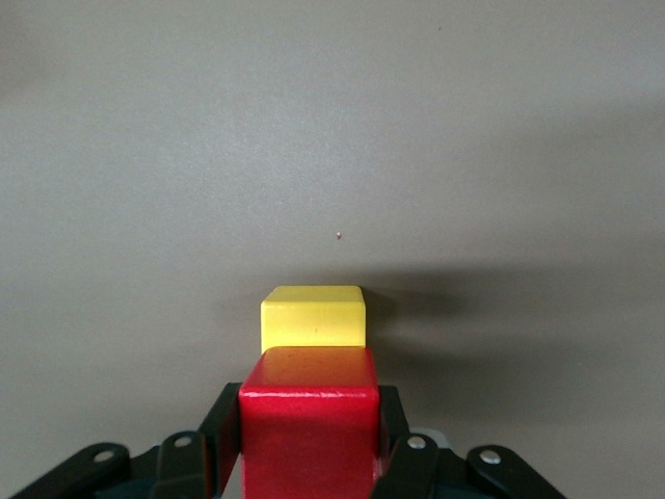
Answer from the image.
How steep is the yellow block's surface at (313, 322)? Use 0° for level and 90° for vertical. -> 10 degrees
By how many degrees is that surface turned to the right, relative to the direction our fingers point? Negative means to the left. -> 3
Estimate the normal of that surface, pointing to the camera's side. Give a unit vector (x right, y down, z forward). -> x=0.03, y=-0.07, z=-1.00
